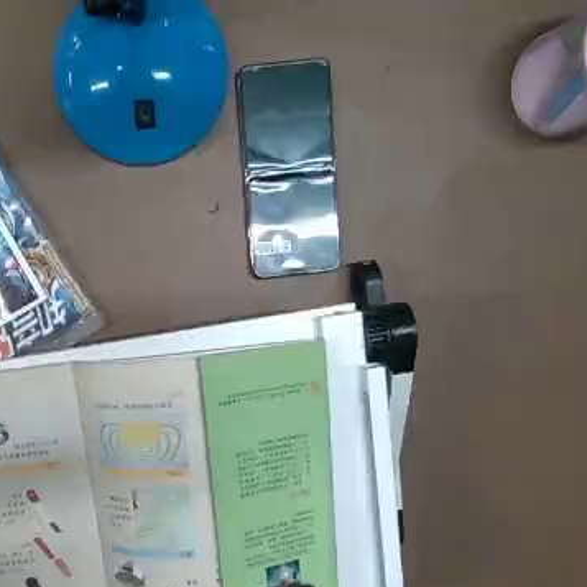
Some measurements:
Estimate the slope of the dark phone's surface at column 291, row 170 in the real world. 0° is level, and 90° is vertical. 1 degree
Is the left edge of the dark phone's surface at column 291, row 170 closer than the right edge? yep
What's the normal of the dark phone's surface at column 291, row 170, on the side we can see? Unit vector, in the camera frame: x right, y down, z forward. x=0.19, y=0.05, z=-0.98
